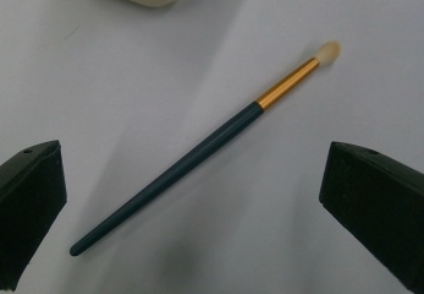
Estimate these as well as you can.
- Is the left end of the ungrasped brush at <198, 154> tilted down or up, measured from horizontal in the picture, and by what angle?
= 38° down
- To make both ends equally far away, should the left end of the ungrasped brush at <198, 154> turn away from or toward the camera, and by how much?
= Turn it 8° away from the camera
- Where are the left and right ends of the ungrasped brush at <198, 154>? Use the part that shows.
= <71, 254> and <339, 43>
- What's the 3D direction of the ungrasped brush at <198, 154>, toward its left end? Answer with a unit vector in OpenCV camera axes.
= (-0.77, 0.62, -0.16)
